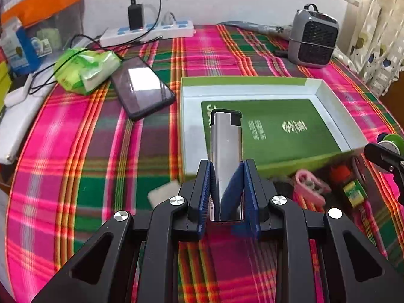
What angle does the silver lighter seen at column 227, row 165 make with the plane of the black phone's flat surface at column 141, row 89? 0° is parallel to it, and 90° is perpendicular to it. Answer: 17°
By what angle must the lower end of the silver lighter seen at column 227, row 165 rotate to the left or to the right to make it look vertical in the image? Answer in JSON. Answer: {"turn": "none", "degrees": 0}
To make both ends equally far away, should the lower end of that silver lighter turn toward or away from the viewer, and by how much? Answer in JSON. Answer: {"turn": "away", "degrees": 12}
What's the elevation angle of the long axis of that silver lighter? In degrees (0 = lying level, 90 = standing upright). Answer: 19°
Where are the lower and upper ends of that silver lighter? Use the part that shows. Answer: column 226, row 221 and column 227, row 108
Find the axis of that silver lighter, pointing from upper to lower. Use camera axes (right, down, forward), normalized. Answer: (-0.05, 0.97, -0.25)
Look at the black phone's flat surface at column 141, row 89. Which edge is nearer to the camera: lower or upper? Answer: the lower edge
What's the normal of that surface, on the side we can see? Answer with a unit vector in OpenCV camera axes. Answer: (0.02, -0.53, -0.85)
